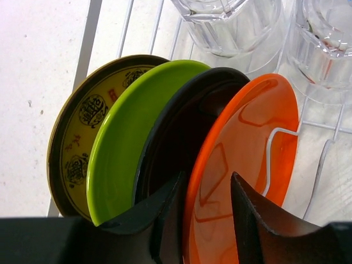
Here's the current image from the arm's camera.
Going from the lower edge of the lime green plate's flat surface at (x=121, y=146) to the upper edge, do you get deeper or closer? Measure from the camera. Closer.
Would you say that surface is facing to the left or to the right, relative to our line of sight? To the right.
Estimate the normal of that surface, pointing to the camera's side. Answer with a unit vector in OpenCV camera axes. (0.70, 0.22, -0.68)
